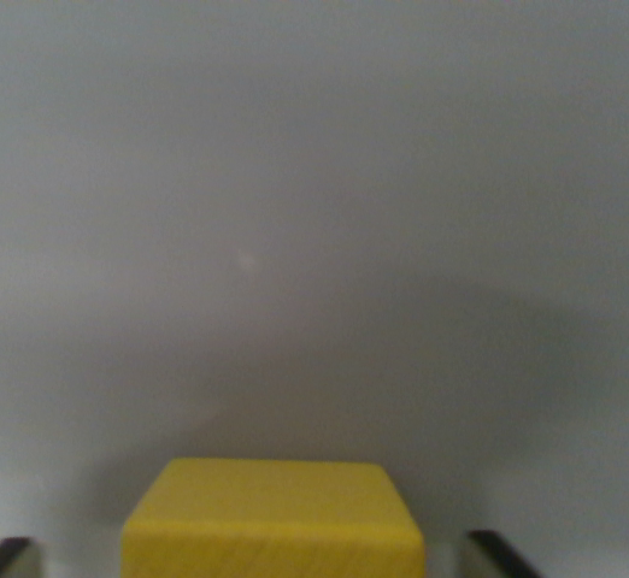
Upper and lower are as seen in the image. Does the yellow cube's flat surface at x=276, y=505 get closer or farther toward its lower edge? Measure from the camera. Closer.
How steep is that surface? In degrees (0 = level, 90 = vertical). 88 degrees.
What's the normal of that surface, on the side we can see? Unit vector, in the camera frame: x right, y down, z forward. (0.05, -1.00, -0.02)
